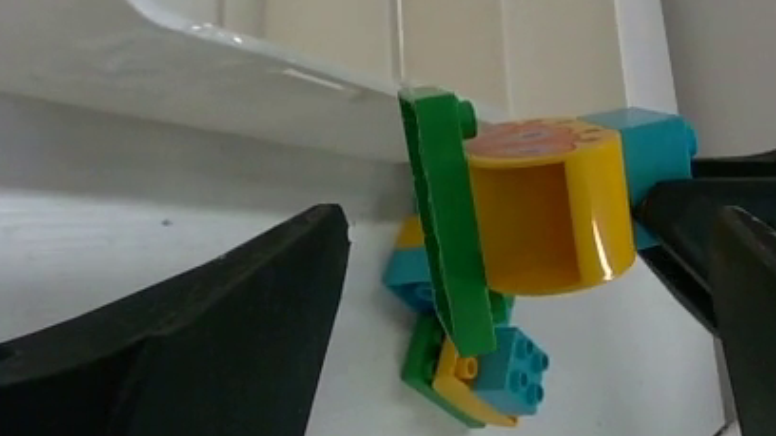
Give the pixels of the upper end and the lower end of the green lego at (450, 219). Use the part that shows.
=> (428, 86) and (473, 356)
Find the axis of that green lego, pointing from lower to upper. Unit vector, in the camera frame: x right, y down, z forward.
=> [-0.18, -0.98, -0.13]
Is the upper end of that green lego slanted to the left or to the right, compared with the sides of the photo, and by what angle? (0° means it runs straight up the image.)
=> Left by 9 degrees
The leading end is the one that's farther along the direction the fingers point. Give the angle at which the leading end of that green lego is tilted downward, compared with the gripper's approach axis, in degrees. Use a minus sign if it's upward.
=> -43
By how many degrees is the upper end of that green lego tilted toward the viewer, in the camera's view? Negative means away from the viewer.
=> 9
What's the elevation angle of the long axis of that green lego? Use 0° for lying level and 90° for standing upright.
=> 4 degrees
